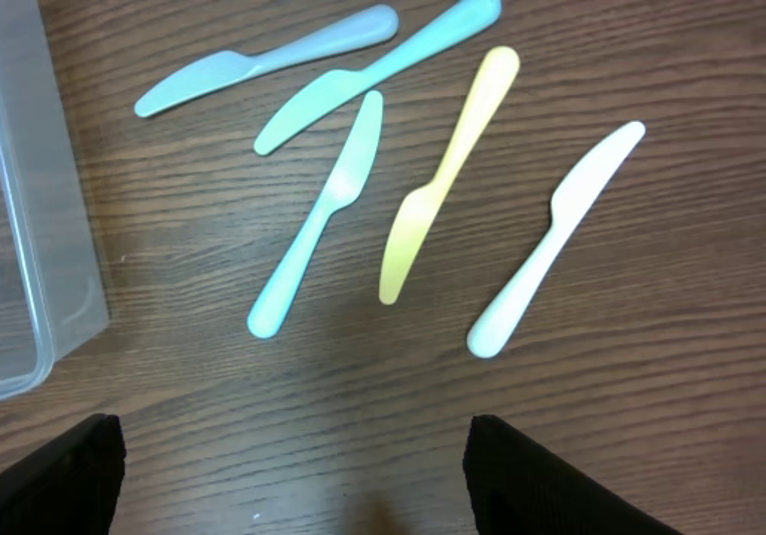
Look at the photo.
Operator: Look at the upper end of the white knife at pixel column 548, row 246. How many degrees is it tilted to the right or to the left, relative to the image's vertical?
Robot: 32° to the right
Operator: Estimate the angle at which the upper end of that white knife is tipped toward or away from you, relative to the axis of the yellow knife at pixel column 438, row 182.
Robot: 3° away from me
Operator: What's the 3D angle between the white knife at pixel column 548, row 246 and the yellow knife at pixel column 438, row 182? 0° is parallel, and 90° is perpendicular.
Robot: 3°
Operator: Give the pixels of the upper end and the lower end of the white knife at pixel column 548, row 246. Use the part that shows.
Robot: column 628, row 118 and column 477, row 357
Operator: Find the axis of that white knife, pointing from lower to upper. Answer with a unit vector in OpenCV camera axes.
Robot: [0.51, -0.86, 0.02]
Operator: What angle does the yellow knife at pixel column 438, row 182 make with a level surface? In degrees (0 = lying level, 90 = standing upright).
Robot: 0°
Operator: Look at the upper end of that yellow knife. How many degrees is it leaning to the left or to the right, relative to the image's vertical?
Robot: 29° to the right
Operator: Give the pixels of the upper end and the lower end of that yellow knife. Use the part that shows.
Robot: column 512, row 49 and column 374, row 298
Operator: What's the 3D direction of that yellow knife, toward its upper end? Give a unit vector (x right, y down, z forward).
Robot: [0.48, -0.88, -0.02]
